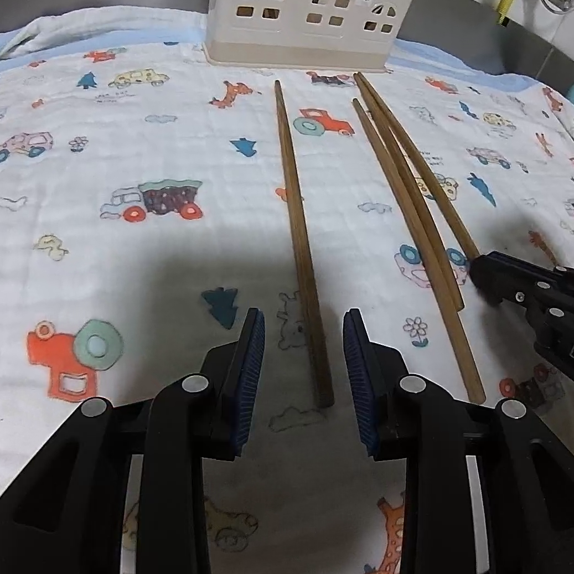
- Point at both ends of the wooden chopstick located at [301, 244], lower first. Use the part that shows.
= [325, 407] and [277, 79]
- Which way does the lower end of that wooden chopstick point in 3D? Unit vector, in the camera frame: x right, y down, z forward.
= (0.10, 0.88, -0.47)
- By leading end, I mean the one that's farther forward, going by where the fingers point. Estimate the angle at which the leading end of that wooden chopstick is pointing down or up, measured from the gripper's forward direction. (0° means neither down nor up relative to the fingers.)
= 38 deg up.
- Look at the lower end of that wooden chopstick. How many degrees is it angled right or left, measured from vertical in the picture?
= 8 deg right.
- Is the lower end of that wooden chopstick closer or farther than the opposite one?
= Closer.
